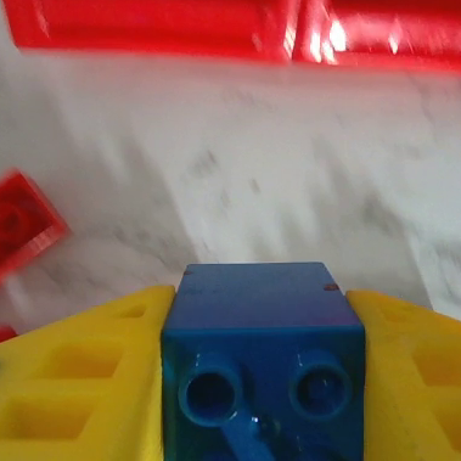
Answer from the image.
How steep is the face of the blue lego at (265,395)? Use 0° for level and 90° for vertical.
12°.

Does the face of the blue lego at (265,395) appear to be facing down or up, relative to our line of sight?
Down.

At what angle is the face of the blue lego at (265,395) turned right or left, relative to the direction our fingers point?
Right by 5°.

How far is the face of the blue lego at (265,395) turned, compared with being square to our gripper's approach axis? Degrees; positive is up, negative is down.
28

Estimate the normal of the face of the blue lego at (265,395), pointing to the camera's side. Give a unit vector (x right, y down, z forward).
x=0.00, y=0.15, z=-0.99

